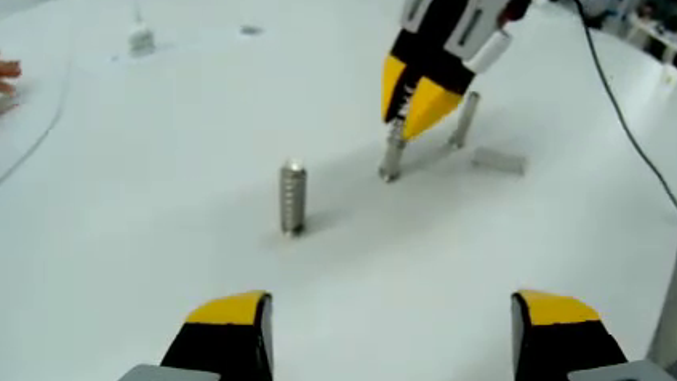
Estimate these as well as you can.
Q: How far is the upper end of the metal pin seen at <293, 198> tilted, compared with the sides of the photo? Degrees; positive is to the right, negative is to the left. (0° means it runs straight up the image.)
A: 1
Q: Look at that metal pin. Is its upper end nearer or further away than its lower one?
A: nearer
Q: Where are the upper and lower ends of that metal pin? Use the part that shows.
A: <294, 161> and <292, 236>
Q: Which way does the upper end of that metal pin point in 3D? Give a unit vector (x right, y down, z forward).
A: x=0.11, y=-0.70, z=-0.71
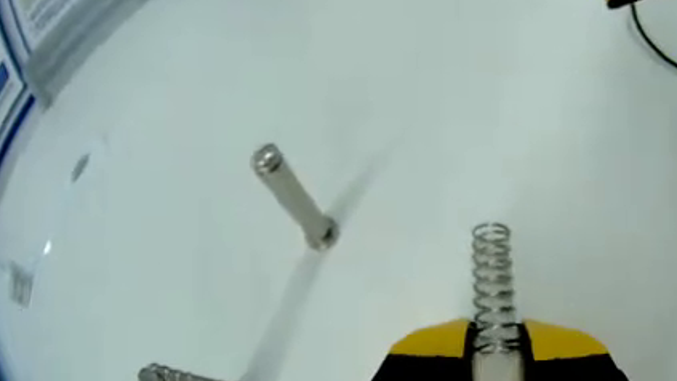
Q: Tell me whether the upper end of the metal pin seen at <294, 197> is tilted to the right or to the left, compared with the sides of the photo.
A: left
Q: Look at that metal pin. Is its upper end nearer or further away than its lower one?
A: nearer
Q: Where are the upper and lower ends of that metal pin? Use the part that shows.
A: <259, 149> and <332, 244>
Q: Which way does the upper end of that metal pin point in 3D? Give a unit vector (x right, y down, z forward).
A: x=-0.32, y=-0.54, z=-0.78
